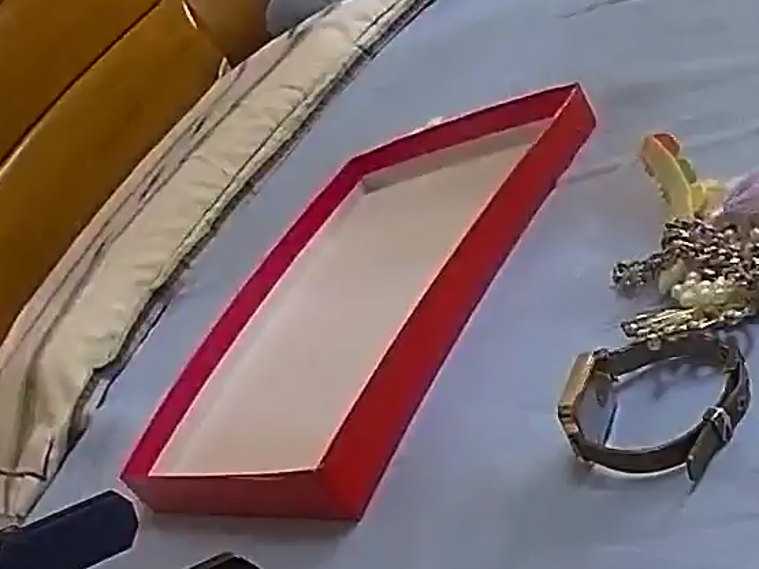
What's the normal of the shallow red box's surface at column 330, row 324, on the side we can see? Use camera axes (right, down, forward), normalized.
[-0.56, -0.73, -0.38]

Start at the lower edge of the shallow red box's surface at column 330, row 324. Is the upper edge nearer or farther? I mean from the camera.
farther

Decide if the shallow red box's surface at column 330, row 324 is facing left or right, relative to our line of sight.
left

